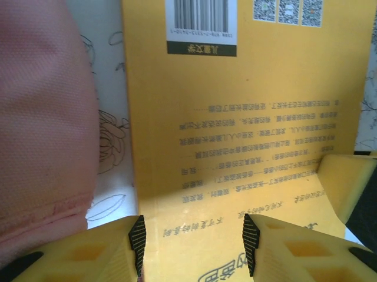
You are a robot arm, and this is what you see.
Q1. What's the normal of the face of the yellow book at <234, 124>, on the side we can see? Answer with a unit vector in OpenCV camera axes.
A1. [0.36, 0.17, -0.92]

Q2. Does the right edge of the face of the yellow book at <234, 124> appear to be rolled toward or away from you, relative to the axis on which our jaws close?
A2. away from me

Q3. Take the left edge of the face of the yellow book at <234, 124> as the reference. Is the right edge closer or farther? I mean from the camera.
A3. farther

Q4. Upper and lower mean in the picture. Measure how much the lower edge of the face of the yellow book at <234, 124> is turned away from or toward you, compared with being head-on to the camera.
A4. 7° away from me

